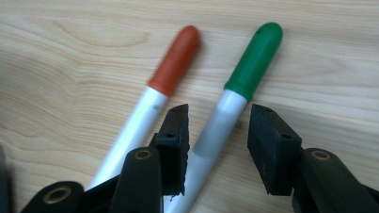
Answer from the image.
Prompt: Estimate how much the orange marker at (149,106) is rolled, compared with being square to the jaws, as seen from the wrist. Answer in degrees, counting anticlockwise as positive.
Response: -33

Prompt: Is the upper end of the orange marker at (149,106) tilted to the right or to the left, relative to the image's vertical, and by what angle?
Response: 32 degrees right

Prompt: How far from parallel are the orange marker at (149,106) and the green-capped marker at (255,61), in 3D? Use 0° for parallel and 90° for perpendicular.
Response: 2 degrees

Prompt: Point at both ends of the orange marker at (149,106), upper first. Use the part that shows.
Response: (197,29) and (97,190)

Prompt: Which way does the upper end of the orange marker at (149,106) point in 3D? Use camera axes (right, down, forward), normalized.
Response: [0.52, -0.85, 0.06]

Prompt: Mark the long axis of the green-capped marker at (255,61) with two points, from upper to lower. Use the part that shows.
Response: (276,23) and (236,95)

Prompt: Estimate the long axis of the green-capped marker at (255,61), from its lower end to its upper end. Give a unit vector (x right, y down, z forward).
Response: [0.50, -0.87, 0.04]

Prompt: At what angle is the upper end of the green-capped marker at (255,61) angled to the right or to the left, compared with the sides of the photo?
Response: 29 degrees right

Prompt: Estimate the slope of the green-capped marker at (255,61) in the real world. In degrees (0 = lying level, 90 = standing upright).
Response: 1 degree

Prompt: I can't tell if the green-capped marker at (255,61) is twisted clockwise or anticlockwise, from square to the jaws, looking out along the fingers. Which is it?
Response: clockwise

